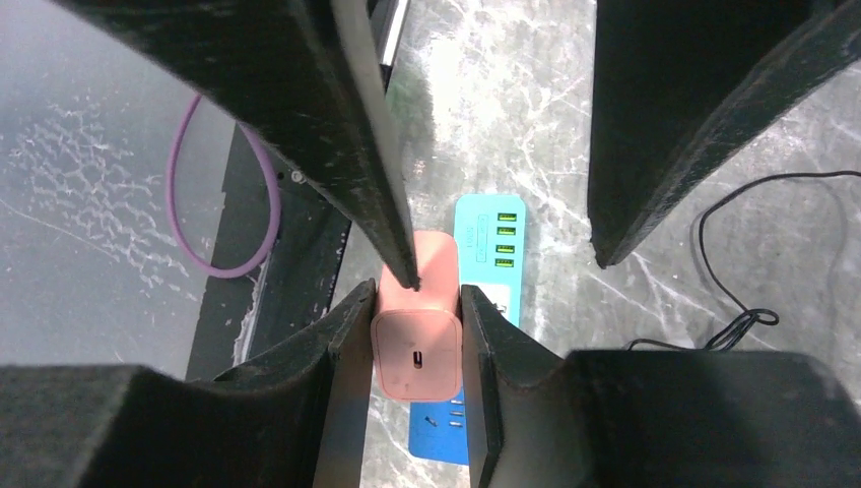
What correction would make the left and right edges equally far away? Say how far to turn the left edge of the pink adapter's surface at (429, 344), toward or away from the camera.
turn it 2° toward the camera

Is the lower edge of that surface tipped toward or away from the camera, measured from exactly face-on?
away from the camera

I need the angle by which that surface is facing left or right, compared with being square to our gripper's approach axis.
0°

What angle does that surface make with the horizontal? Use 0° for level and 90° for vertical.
36°

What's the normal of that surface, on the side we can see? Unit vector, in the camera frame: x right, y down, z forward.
[-0.03, 0.55, -0.83]

